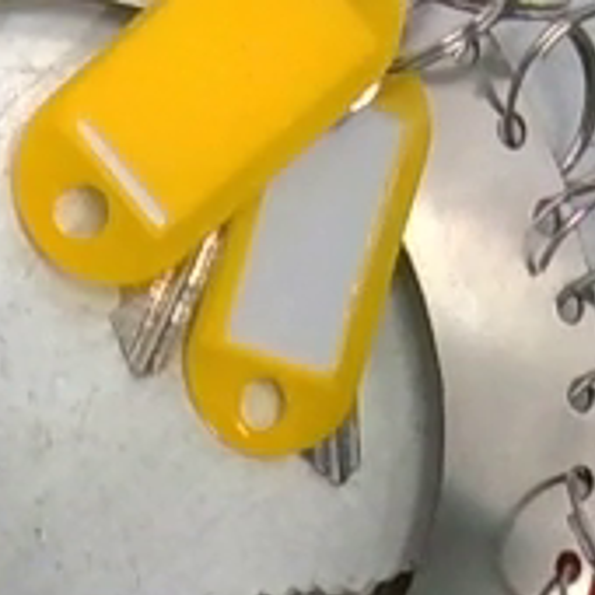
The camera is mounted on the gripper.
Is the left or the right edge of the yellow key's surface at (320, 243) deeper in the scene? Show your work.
Normal (right, down, forward): x=0.53, y=-0.08, z=-0.85
Result: Right.
